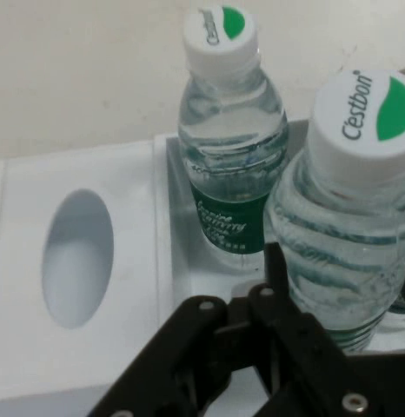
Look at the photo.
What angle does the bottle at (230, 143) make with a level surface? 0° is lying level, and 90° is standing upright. 81°
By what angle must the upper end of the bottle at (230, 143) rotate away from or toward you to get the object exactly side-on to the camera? Turn it 45° away from me
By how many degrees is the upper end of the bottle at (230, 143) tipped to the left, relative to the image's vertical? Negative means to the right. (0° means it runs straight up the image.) 2
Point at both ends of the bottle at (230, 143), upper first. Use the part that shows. (225, 5) and (235, 271)
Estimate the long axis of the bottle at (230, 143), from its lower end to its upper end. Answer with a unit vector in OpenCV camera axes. x=-0.07, y=-0.66, z=-0.75
